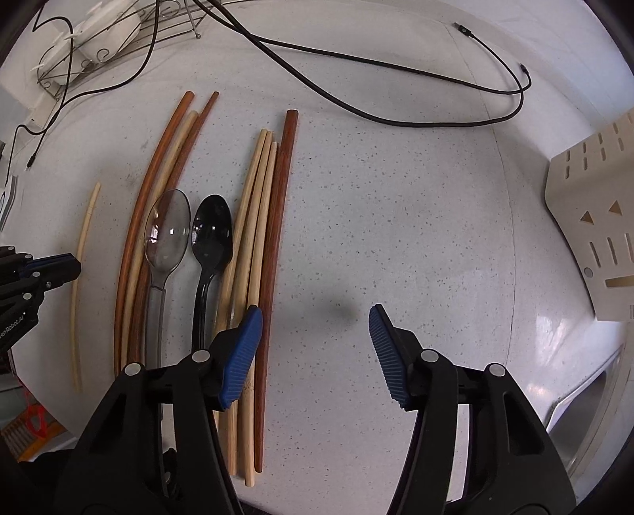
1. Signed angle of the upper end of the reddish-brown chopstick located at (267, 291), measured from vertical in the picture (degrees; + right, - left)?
5
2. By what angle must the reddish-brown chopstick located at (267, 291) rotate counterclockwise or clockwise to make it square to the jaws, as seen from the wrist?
Turn it counterclockwise by 6 degrees.
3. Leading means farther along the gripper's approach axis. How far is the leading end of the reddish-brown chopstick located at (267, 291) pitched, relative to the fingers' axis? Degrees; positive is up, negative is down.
67
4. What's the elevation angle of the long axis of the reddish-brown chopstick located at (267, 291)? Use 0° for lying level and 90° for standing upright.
0 degrees.
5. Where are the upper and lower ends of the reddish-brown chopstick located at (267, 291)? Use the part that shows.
(293, 109) and (259, 472)
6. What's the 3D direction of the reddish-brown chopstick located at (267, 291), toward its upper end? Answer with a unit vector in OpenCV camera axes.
x=0.09, y=-0.99, z=0.10
